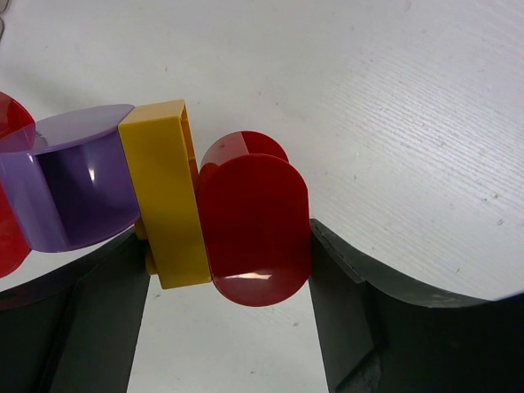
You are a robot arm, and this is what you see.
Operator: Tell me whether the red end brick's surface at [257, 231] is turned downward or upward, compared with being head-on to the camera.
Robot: Down
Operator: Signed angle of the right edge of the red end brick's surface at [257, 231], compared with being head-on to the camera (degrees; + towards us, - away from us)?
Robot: -7
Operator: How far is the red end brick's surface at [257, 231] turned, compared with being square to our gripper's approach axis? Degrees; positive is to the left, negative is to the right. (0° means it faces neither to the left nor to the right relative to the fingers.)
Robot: -5
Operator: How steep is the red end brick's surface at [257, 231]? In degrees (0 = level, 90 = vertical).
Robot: 22 degrees
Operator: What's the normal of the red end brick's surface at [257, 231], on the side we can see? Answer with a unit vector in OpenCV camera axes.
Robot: [0.13, 0.36, -0.92]
